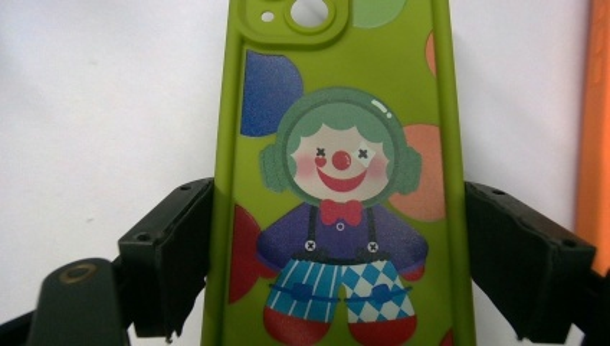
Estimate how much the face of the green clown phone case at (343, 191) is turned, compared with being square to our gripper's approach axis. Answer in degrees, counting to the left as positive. 3
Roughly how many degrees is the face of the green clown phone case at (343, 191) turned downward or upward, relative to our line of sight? Up by 9 degrees
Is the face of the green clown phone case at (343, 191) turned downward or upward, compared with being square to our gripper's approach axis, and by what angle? Up by 30 degrees
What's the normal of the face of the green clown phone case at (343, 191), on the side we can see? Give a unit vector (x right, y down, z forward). (-0.03, -0.21, -0.98)
